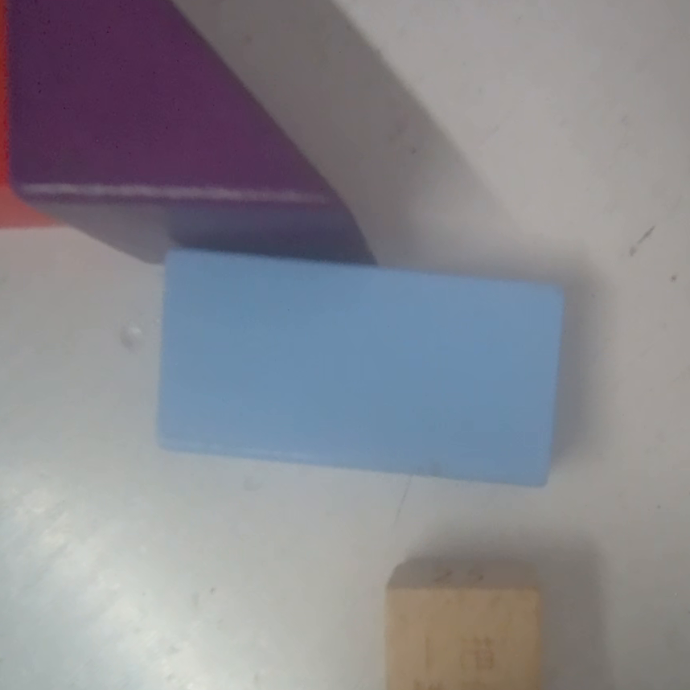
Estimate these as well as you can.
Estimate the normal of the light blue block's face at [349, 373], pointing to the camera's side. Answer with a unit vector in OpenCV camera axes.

x=-0.09, y=-0.13, z=-0.99

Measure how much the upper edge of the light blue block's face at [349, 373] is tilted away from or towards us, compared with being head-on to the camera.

5 degrees away from us.

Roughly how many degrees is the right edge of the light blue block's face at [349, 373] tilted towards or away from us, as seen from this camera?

5 degrees towards us.

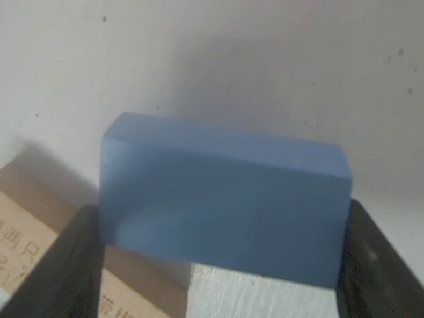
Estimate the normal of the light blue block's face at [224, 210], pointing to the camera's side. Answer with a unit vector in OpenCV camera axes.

x=-0.03, y=0.47, z=-0.88

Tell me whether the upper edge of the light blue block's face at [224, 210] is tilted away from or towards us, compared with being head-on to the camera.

Towards us.

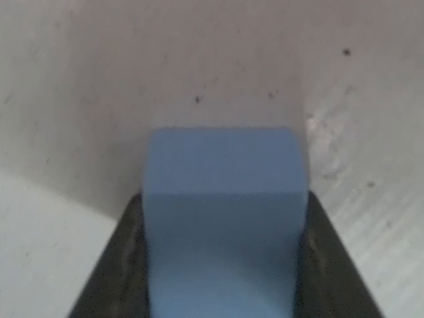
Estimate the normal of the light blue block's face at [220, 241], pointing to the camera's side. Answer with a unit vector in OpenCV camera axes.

x=0.05, y=0.66, z=-0.75

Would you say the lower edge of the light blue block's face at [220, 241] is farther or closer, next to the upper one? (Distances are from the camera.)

Farther.

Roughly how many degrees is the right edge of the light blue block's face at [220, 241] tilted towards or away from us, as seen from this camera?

5 degrees away from us.

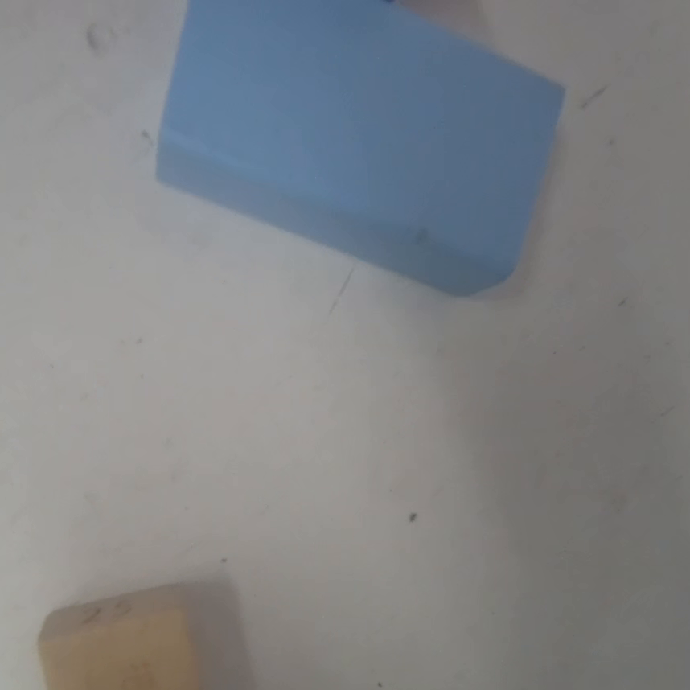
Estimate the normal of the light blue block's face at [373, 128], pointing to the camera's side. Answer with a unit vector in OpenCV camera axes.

x=0.46, y=-0.11, z=-0.88

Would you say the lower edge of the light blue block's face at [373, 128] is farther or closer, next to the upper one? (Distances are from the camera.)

Closer.

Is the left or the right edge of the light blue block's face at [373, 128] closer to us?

The left edge.

